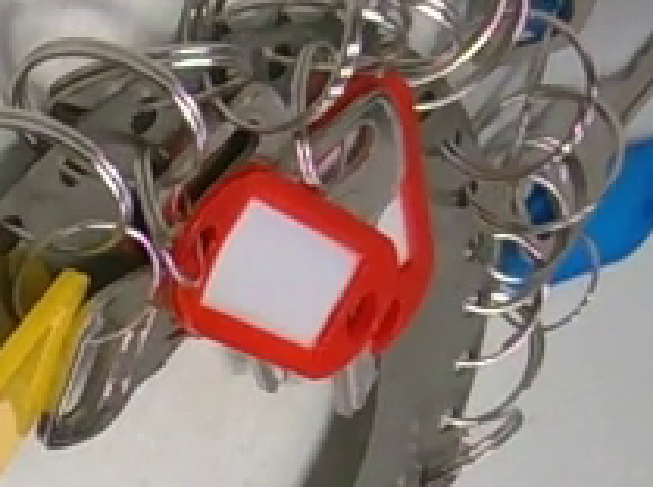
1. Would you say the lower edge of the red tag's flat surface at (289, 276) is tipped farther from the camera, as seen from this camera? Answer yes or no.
Yes
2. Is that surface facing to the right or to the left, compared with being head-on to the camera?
Right
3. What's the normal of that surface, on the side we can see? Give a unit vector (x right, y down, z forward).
(0.72, 0.37, -0.58)
